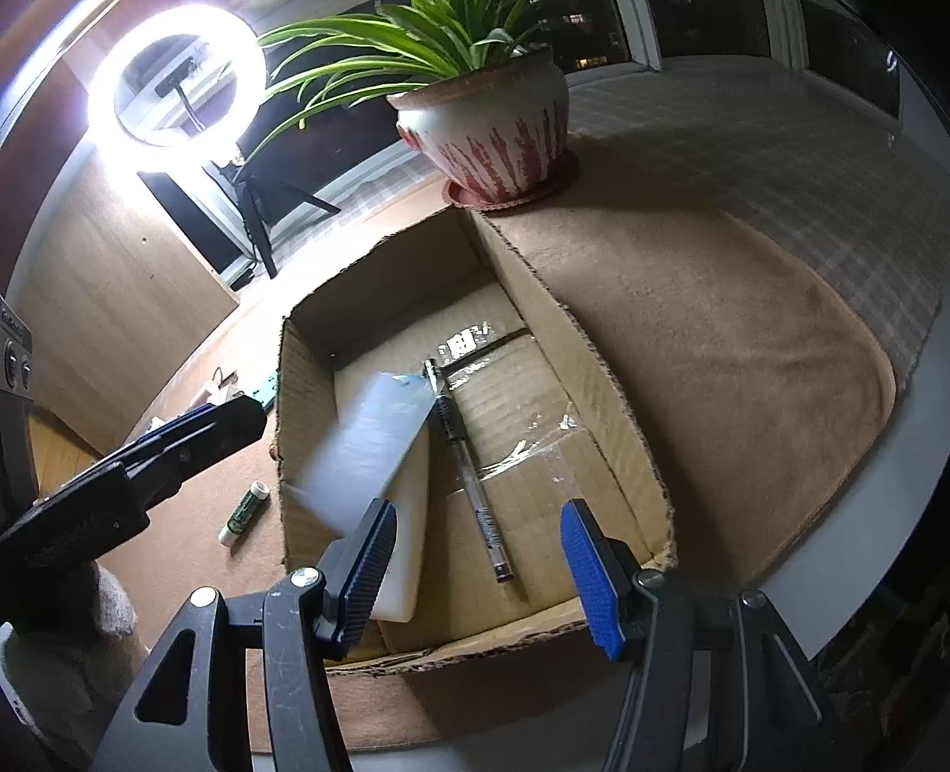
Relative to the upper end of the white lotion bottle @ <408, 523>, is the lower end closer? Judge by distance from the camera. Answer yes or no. yes
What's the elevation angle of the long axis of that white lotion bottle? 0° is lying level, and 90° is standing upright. 3°
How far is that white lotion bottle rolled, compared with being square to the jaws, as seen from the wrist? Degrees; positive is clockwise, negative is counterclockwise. 4
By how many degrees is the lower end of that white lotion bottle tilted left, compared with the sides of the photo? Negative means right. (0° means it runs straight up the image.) 6
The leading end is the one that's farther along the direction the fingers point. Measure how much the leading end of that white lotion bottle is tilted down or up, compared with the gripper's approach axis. up by 46°
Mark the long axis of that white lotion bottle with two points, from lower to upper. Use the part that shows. <398, 623> and <420, 423>
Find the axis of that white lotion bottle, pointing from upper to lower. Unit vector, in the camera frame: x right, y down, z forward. x=-0.06, y=0.84, z=-0.55
